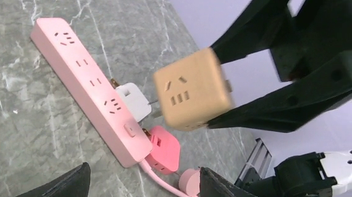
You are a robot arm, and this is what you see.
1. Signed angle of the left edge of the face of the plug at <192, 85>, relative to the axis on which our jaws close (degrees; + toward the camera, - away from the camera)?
-26
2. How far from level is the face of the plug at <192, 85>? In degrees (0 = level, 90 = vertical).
75 degrees
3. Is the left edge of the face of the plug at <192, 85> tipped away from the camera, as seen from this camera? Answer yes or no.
yes
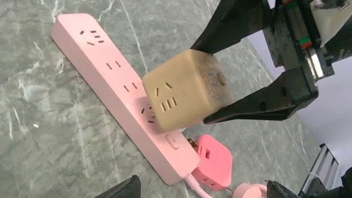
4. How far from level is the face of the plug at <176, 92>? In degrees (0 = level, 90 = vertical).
82 degrees
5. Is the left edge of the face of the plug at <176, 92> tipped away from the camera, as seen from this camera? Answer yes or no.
yes
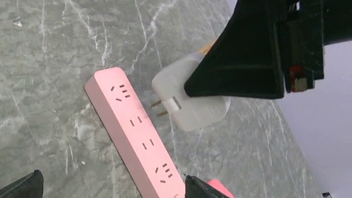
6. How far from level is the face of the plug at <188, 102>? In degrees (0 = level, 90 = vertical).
83 degrees
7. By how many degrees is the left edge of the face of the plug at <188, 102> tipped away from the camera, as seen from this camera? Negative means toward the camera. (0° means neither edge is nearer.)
14
